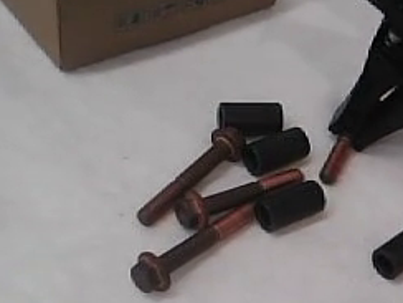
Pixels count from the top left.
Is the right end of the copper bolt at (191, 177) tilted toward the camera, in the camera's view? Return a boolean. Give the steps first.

Ends: right (240, 133); left (140, 222)
Axis, left to right (right, down, forward): [0.64, -0.56, 0.53]
Result: false

